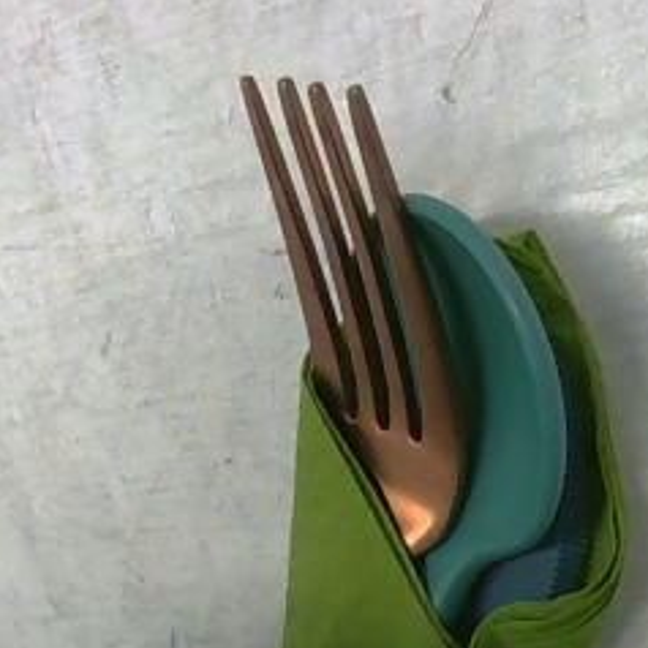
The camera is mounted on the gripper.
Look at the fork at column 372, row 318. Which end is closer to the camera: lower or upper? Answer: Lower.
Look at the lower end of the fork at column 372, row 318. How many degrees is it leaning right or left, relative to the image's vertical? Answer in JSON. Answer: {"direction": "right", "degrees": 17}
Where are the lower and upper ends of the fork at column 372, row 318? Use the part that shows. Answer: column 443, row 547 and column 293, row 63
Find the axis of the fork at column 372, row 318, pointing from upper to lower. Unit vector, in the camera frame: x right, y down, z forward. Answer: x=0.28, y=0.94, z=-0.19
